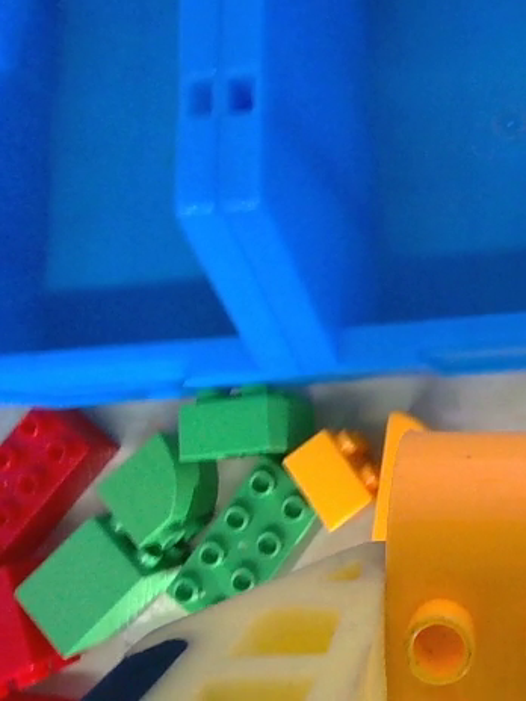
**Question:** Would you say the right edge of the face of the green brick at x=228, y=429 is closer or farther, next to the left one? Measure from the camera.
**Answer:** Closer

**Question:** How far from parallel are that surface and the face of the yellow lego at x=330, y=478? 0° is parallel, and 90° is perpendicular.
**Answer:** 2°

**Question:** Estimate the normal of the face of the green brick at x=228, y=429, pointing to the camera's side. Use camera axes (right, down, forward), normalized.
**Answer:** x=-0.39, y=-0.13, z=-0.91

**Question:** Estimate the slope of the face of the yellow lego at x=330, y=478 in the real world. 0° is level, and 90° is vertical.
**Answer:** 1°

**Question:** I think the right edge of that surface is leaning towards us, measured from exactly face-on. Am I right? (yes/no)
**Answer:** Yes

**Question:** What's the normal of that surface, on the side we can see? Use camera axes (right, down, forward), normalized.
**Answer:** x=-0.40, y=-0.17, z=-0.90

